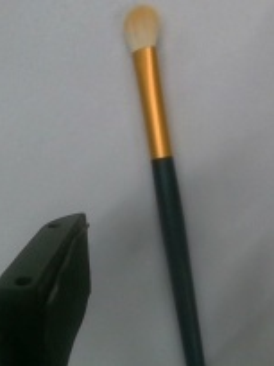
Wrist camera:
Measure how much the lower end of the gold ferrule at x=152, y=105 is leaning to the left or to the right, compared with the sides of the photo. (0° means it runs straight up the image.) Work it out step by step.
Ends: lower x=161, y=158; upper x=143, y=48
Result: right by 9 degrees
